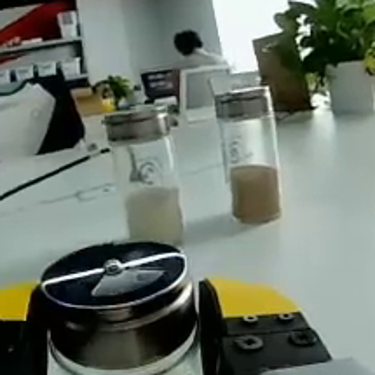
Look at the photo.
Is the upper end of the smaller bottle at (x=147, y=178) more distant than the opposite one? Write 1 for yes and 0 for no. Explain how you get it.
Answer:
Ends: upper (x=135, y=107); lower (x=159, y=249)
Axis, lower to upper (right, down, forward): (-0.14, -0.94, -0.30)
Result: 0
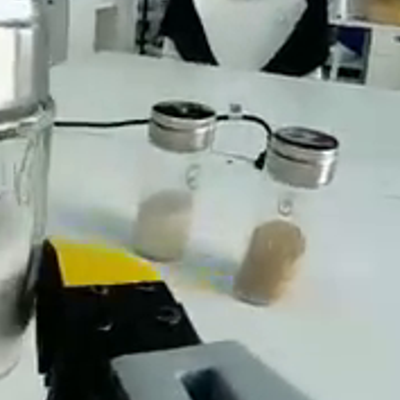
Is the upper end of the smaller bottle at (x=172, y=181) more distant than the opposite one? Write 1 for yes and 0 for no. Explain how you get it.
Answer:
Ends: upper (x=186, y=102); lower (x=153, y=260)
Axis, lower to upper (right, down, forward): (0.19, -0.89, -0.43)
Result: 0
